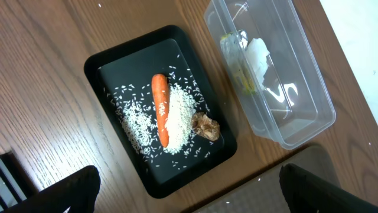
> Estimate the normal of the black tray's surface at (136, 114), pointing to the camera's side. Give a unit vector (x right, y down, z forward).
x=0.22, y=-0.04, z=-0.97
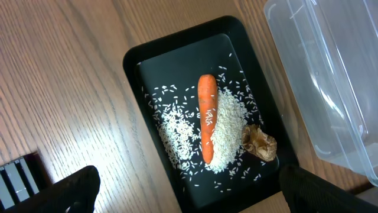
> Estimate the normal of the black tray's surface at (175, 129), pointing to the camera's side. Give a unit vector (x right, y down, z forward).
x=0.11, y=-0.05, z=-0.99
